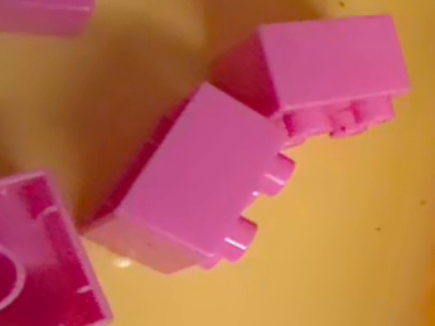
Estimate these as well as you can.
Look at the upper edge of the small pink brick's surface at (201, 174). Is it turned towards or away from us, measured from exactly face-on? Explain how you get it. Normal (right, down, forward): [0.29, -0.17, -0.94]
Result: Away
